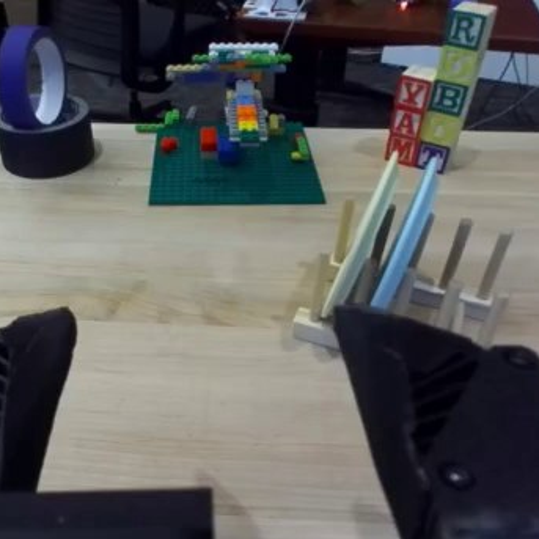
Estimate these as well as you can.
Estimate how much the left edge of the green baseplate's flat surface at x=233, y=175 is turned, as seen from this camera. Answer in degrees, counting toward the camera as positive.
3
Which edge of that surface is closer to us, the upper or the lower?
Lower
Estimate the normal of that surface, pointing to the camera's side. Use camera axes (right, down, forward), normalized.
x=0.07, y=-0.75, z=-0.66
